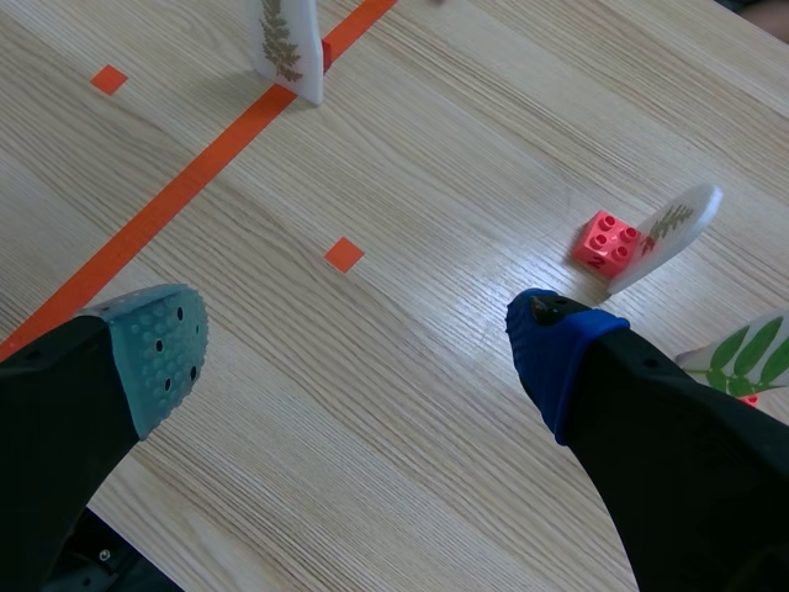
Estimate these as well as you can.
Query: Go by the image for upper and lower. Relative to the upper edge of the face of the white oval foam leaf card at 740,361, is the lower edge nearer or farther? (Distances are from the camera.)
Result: Nearer.
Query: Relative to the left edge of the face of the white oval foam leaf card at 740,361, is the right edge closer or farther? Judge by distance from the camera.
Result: Closer.
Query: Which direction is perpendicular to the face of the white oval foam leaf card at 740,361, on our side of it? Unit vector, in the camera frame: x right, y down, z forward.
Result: (-0.88, -0.48, 0.00)
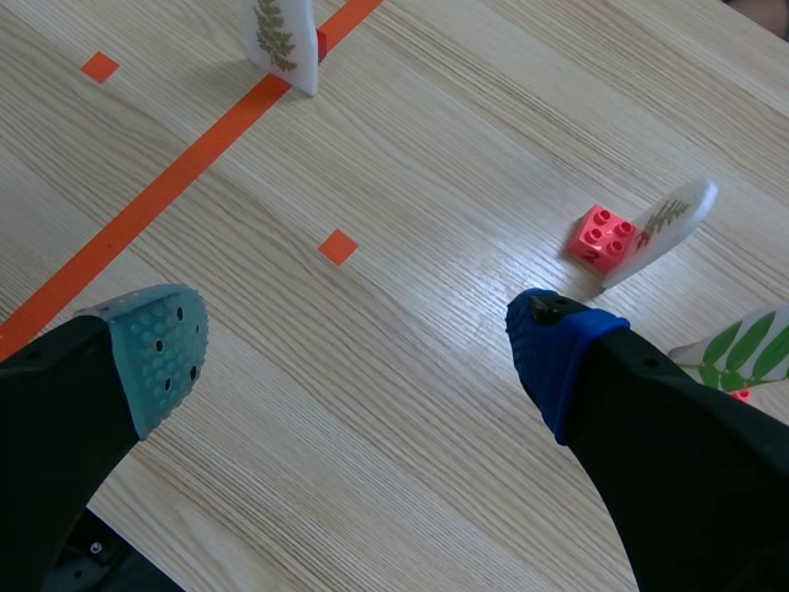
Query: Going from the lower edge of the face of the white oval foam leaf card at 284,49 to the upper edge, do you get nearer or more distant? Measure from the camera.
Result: Nearer.
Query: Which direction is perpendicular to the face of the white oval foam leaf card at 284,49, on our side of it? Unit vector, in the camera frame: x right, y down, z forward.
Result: (-0.48, 0.82, -0.31)
